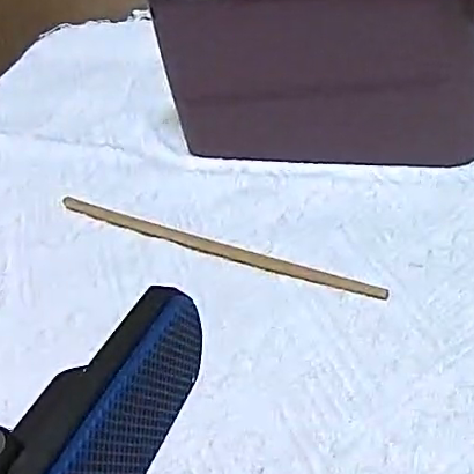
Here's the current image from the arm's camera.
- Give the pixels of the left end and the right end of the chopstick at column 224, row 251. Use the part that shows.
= column 62, row 200 and column 389, row 293
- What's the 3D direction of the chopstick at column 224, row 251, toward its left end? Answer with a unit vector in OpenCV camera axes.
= [-0.81, -0.20, 0.55]
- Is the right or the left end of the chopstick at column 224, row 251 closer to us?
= The right end.
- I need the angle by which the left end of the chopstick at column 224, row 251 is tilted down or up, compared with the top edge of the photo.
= 16 degrees up.
